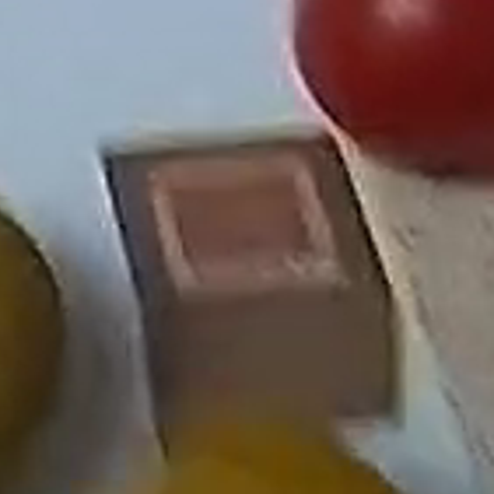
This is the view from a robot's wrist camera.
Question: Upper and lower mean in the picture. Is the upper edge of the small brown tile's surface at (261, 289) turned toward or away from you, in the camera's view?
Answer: Away.

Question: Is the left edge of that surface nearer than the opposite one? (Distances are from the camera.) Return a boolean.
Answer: True

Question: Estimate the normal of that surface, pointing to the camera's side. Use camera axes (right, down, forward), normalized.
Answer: x=0.24, y=-0.44, z=-0.86

